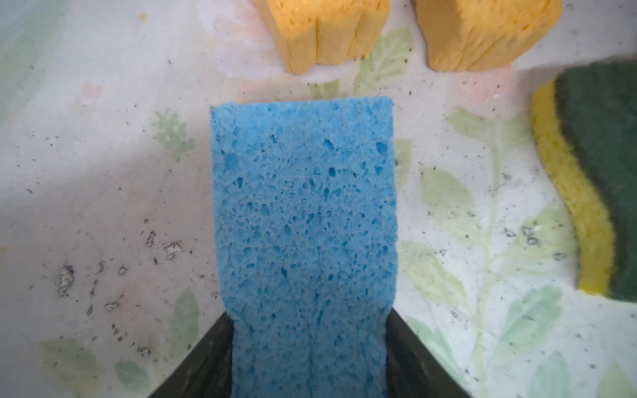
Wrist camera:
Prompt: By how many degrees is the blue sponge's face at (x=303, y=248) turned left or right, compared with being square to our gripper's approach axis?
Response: 3 degrees left.

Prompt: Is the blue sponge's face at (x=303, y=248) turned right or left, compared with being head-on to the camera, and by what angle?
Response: 3 degrees left.

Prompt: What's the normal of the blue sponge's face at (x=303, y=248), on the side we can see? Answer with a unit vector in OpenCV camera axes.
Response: (0.01, -0.05, -1.00)

